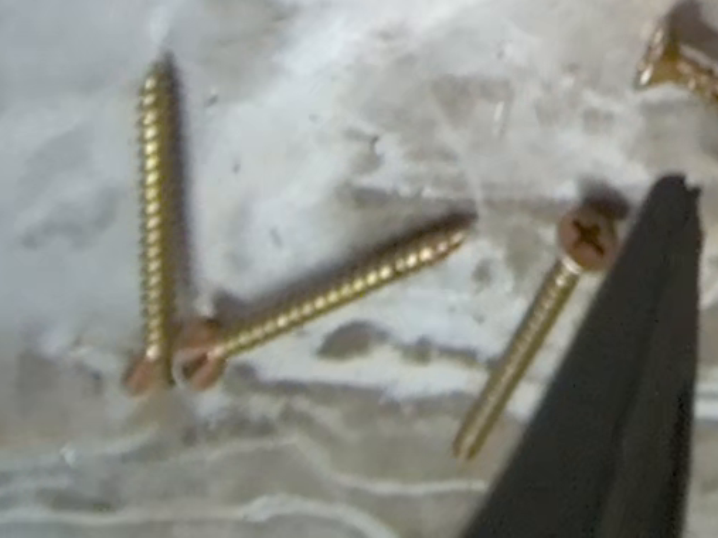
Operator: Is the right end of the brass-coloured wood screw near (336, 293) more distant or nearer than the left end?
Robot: nearer
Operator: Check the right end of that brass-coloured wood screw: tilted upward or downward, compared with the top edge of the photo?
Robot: up
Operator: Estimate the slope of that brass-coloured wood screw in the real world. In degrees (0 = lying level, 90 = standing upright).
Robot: 3 deg
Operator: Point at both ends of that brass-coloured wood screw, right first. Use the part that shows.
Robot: (469, 227) and (182, 368)
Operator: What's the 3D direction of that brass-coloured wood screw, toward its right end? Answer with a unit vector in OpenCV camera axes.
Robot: x=0.71, y=-0.25, z=-0.66
